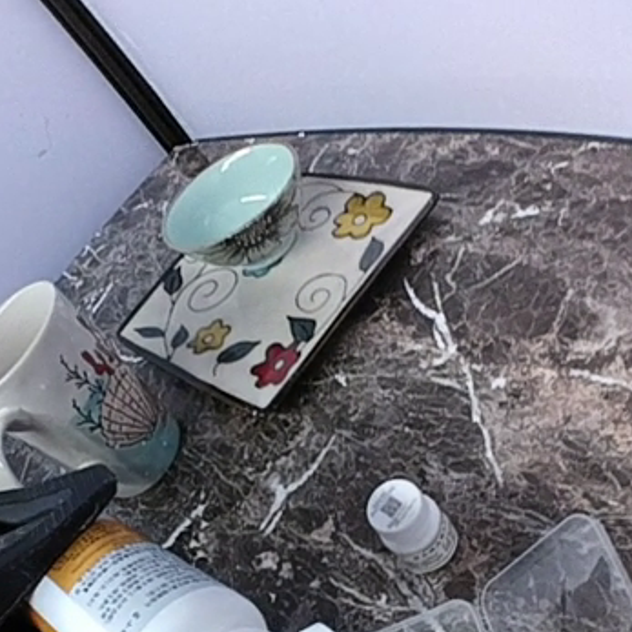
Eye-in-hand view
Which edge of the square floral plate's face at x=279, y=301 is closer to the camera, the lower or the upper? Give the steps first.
Normal (right, down, forward): [-0.44, -0.64, -0.63]
Result: Lower.
